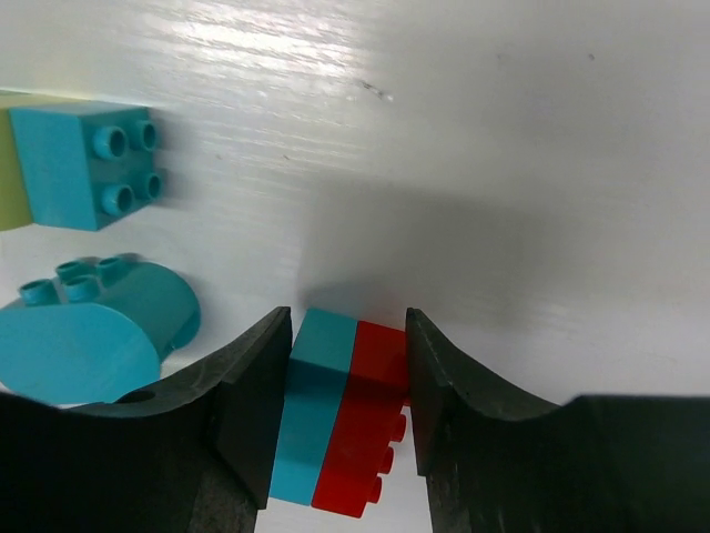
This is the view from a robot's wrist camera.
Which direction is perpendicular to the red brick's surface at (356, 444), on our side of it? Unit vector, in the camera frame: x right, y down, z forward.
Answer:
[-0.08, 0.37, -0.92]
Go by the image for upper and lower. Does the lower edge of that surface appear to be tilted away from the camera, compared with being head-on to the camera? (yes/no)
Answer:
Yes.
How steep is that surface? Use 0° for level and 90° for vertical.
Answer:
2 degrees.
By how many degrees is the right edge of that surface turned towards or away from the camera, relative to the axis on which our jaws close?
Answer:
Towards by 3 degrees.
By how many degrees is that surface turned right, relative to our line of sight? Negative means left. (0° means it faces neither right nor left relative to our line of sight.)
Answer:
-6
